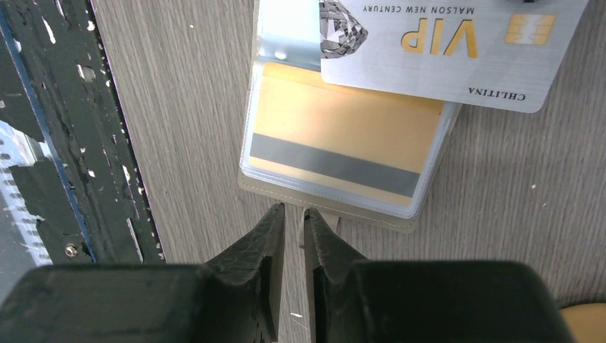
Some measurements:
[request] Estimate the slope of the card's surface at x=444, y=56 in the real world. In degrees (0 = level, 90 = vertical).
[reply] 20°
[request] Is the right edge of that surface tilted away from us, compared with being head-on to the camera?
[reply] no
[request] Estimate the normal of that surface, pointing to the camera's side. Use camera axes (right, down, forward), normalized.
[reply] (-0.50, 0.43, -0.75)
